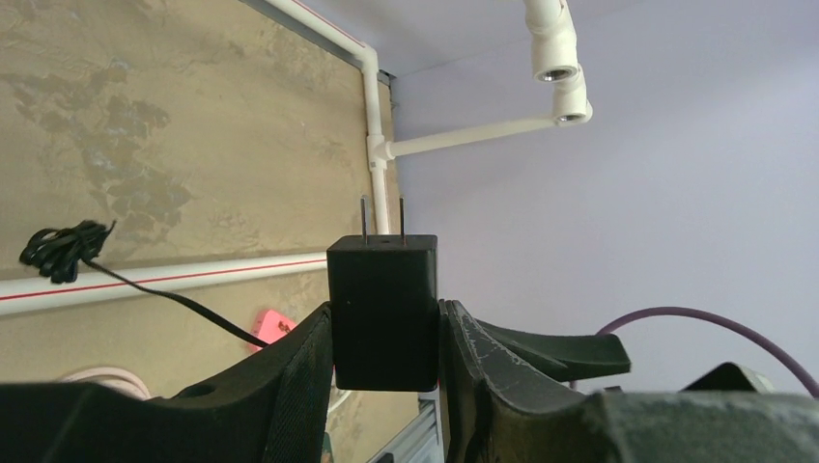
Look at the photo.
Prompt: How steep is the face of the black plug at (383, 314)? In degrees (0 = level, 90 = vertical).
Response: 65 deg

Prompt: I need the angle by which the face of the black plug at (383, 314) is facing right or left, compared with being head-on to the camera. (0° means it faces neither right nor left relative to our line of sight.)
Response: 4 deg left

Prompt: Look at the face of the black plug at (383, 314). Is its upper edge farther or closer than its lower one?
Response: closer

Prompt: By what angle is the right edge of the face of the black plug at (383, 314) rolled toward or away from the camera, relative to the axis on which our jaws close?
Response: 1 deg toward the camera

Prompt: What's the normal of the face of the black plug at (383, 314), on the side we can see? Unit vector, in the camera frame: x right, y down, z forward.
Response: x=-0.01, y=0.19, z=-0.98

